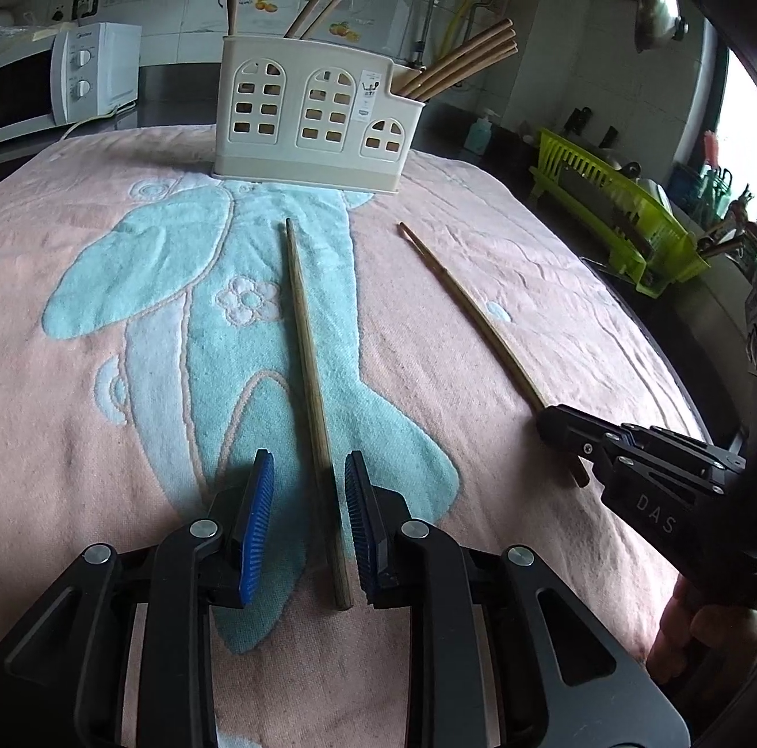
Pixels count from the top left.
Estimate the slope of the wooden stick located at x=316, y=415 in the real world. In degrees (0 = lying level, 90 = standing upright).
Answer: 1 degree
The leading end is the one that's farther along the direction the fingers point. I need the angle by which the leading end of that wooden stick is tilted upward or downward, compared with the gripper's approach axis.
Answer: 37 degrees up
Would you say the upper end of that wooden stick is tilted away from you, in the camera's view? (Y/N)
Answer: Y
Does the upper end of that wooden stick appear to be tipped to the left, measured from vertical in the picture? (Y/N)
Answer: Y
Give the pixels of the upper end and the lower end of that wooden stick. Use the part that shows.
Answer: x=288, y=218 and x=344, y=610
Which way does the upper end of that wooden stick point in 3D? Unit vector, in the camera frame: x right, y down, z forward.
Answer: x=-0.22, y=-0.80, z=0.56
